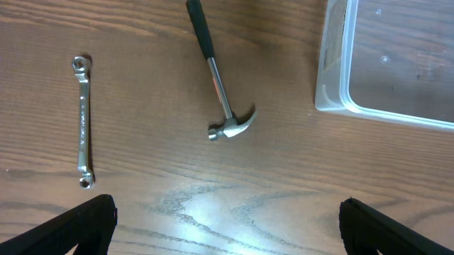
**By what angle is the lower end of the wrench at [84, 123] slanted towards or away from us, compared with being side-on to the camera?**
5° towards us

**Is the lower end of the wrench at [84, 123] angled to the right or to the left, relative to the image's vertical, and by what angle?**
0°

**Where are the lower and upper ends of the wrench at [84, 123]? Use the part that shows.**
[84, 189] and [84, 57]

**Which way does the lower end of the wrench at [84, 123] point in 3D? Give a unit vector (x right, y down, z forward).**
x=0.04, y=1.00, z=-0.06

